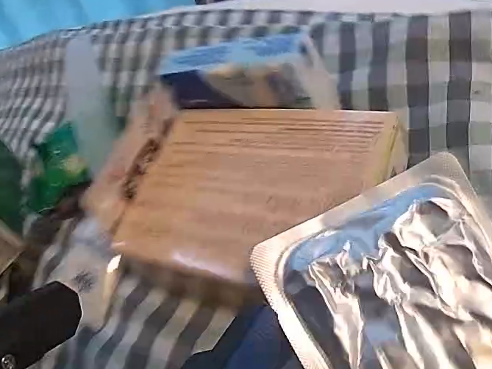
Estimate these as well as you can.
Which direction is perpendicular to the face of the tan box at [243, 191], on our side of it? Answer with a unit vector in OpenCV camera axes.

[-0.40, -0.54, -0.74]

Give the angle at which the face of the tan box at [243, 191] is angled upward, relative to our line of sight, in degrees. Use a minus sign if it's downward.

35

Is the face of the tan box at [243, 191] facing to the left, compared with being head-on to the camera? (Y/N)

Y

